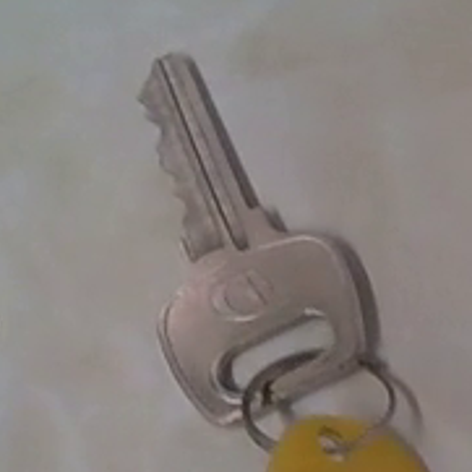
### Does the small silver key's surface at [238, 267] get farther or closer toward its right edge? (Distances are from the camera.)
closer

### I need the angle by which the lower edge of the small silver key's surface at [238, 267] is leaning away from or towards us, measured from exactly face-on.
towards us by 26 degrees

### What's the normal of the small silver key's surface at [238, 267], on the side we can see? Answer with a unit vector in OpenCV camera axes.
[-0.29, -0.45, -0.84]

